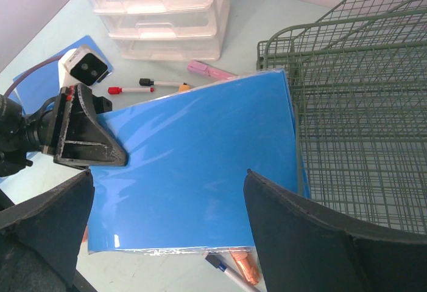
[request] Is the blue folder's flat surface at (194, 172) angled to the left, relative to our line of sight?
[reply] Yes
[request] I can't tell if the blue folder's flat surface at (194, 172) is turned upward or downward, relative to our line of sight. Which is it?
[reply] Up
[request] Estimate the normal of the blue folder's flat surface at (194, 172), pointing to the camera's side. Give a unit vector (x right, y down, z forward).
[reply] (-0.25, -0.25, -0.94)
